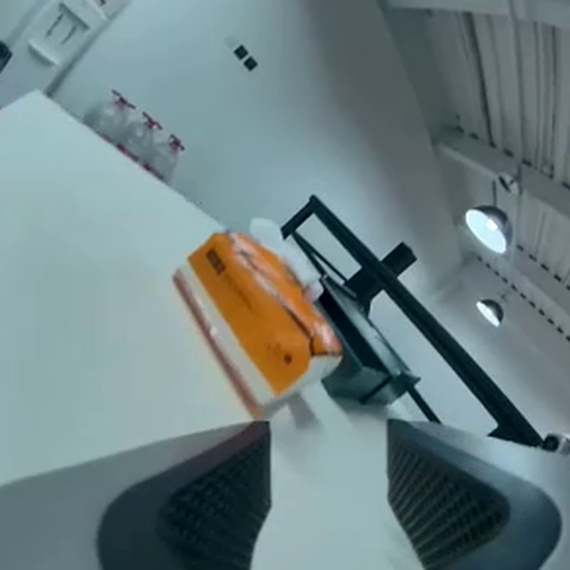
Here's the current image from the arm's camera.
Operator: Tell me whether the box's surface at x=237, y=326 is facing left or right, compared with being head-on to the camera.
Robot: Left.
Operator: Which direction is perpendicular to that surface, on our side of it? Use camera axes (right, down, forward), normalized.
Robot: (-0.41, -0.22, -0.88)
